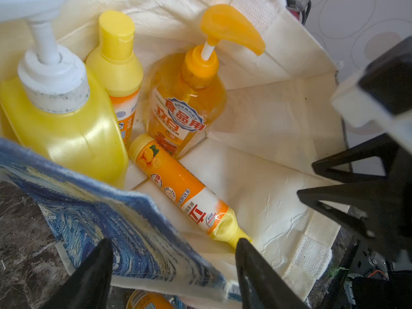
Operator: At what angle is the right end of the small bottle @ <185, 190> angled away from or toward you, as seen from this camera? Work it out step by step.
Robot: Ends: right <246, 247>; left <132, 141>
Axis, left to right (right, down, forward): x=0.78, y=0.62, z=-0.11
Result: 6 degrees toward me.
